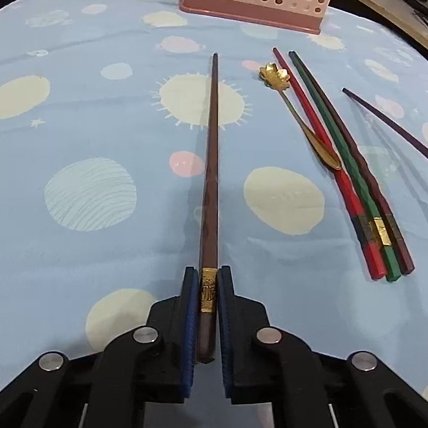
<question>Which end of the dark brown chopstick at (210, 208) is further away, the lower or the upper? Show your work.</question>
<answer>Ends: lower (205, 362); upper (215, 53)
Axis, upper to lower (right, down, forward): (-0.02, 0.81, -0.59)
Result: upper</answer>
